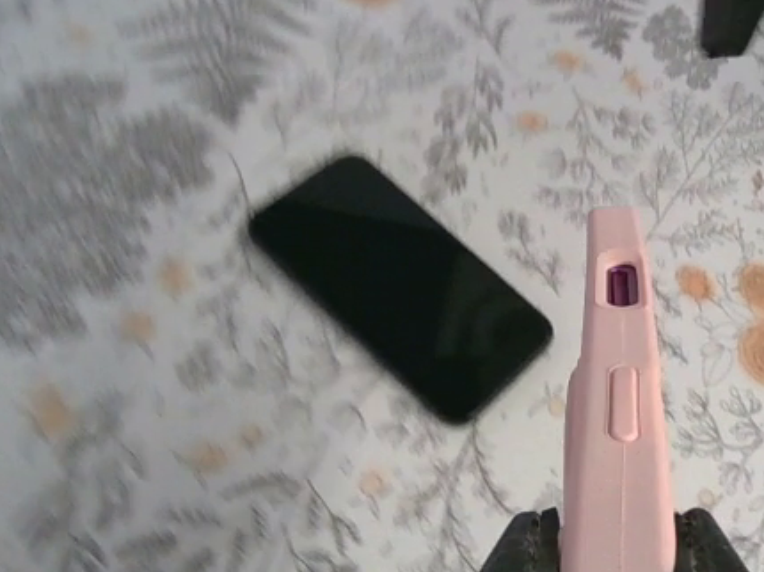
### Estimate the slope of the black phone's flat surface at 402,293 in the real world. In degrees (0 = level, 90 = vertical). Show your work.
Normal (right, down, forward): x=-0.01, y=-0.47, z=-0.88
Up: x=-0.01, y=-0.48, z=-0.87
Result: 1°

